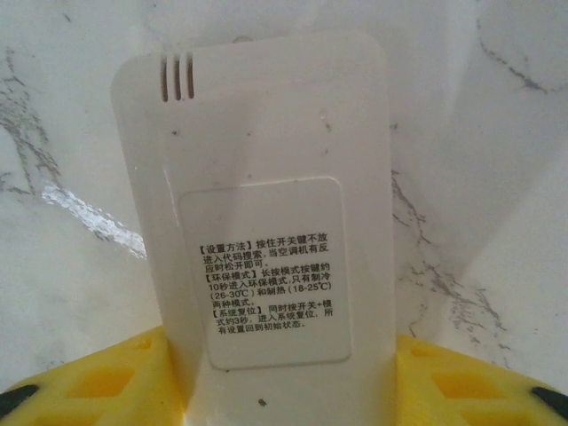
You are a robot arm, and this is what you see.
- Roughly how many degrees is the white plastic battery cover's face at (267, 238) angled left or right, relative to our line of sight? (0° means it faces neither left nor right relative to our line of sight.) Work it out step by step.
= Normal (right, down, forward): (-0.01, 0.24, -0.97)
Result: 3° left
